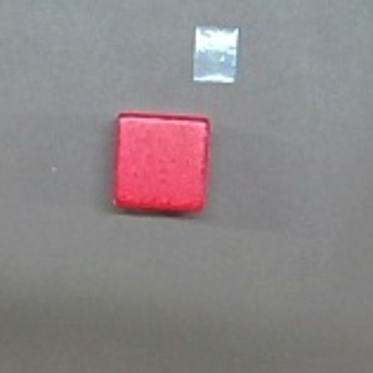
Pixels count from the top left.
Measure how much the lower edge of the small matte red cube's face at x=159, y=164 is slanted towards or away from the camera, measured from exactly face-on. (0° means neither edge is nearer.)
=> Away by 2 deg
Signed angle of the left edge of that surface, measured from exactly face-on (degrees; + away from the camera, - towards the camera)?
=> -3
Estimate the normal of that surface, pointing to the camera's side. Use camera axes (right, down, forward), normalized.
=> (0.09, 0.05, -1.00)
